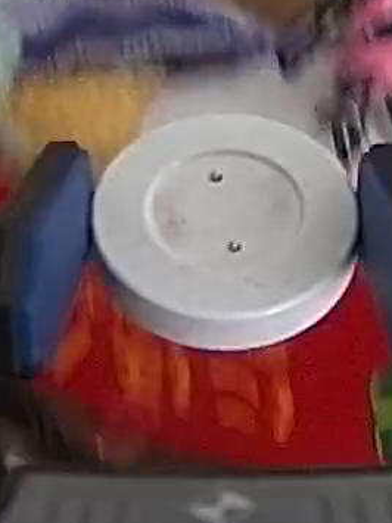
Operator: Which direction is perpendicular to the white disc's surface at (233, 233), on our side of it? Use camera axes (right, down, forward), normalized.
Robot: [-0.01, -0.58, -0.81]
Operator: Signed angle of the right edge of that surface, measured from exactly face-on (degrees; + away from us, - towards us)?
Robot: 1
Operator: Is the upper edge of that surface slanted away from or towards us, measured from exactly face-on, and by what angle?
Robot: 37° away from us
